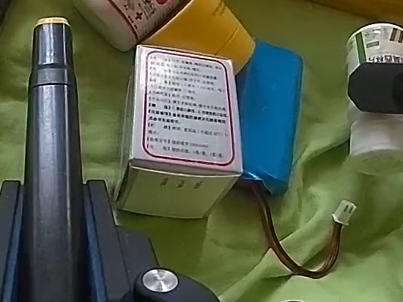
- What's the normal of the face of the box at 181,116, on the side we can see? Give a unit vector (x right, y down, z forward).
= [0.30, -0.48, -0.82]
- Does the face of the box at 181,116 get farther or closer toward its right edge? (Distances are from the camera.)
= farther
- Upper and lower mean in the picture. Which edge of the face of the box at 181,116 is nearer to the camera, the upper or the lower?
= lower
